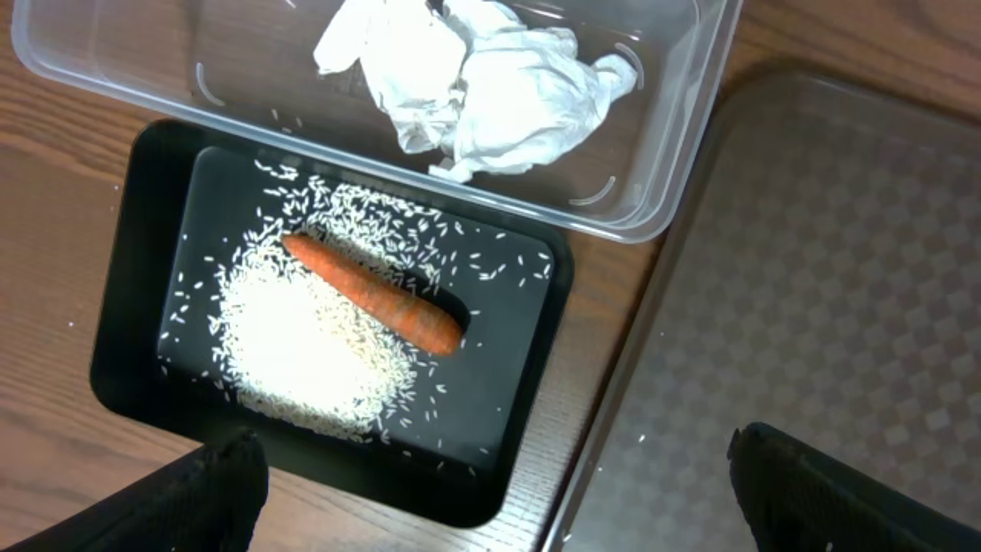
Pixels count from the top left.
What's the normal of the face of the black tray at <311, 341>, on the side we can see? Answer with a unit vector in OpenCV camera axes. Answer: x=-0.10, y=0.09, z=-0.99
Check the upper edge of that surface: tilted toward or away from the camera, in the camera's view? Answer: Toward the camera.
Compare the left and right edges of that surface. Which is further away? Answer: The left edge.
